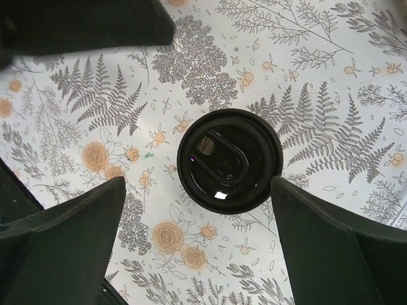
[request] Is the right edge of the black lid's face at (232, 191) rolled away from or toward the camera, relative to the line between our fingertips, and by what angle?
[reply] Toward by 9 degrees.
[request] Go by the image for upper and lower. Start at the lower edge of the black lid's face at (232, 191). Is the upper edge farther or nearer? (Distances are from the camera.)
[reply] Nearer.
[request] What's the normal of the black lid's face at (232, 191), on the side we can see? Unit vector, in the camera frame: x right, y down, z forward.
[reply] x=-0.14, y=0.08, z=-0.99
